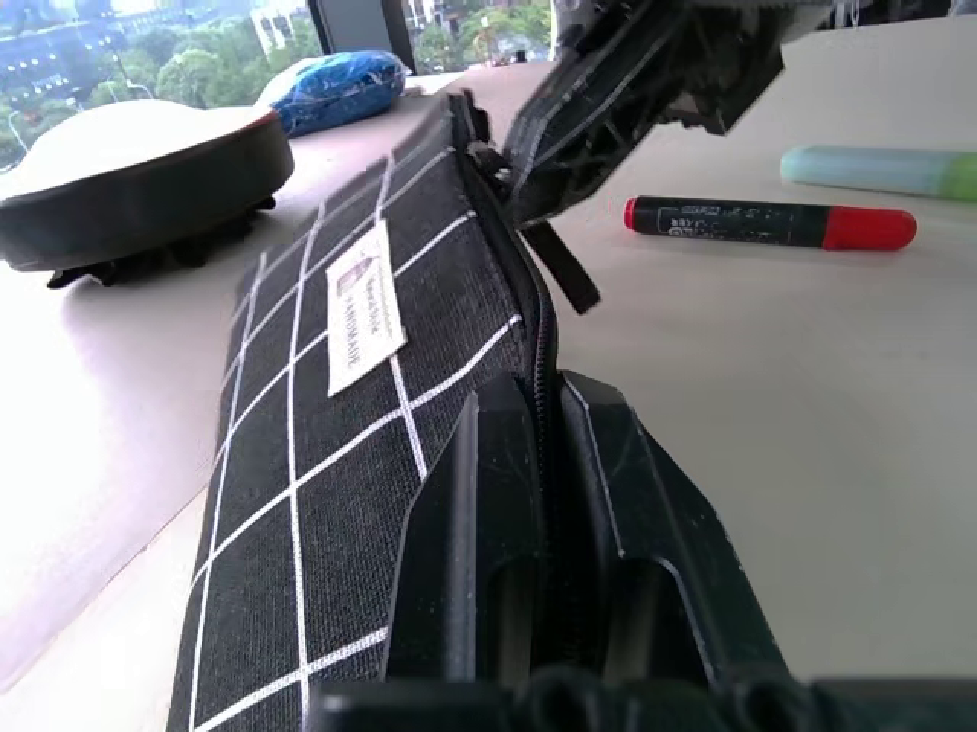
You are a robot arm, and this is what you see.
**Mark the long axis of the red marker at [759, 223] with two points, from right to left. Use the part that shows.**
[915, 235] and [624, 213]

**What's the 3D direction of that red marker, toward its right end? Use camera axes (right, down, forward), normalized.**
(0.83, 0.20, -0.51)

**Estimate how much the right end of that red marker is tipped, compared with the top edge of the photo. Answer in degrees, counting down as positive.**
4

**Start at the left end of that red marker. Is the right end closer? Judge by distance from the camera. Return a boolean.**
True

